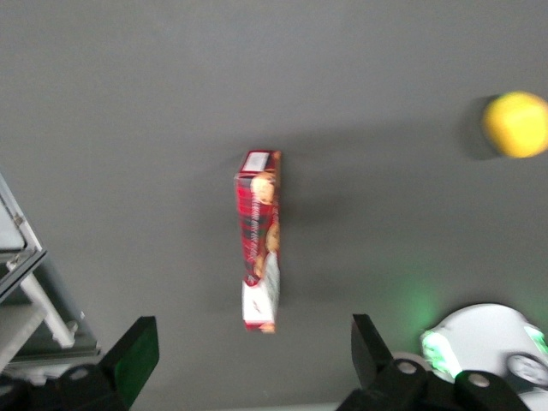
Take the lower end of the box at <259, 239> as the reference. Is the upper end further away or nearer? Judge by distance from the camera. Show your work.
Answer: Ends: upper <256, 150>; lower <261, 332>
Axis, lower to upper (right, down, forward): [0.00, -0.91, -0.42]
Result: nearer
